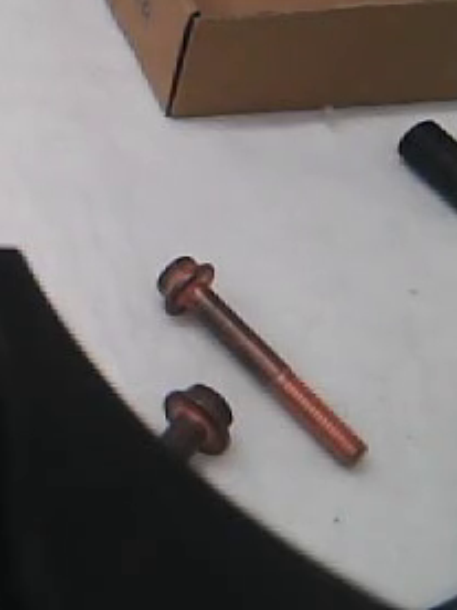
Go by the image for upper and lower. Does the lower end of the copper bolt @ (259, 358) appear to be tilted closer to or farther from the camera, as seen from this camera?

Closer

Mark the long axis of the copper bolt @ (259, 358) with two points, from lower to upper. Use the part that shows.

(358, 458) and (167, 267)

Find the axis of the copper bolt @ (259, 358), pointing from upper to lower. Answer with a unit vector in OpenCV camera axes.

(0.69, 0.67, -0.27)

